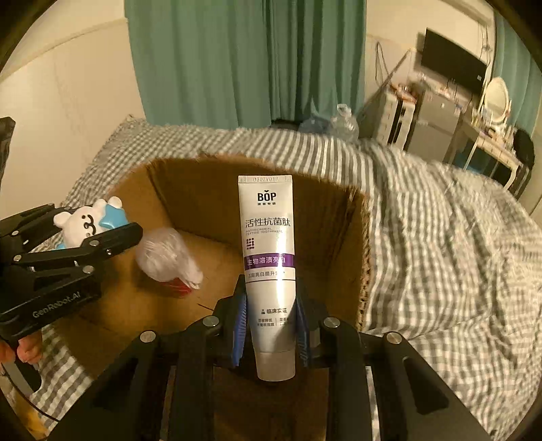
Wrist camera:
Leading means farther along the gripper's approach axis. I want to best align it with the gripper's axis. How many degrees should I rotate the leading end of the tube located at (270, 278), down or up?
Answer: turn it down by 70°
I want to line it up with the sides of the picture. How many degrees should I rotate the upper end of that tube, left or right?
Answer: turn it right by 4°
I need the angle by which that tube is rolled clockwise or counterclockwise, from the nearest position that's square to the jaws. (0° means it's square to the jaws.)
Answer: counterclockwise by 4°
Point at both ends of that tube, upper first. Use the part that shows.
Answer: (263, 174) and (278, 380)
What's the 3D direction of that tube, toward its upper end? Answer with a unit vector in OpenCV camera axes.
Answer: x=-0.07, y=-0.99, z=0.12
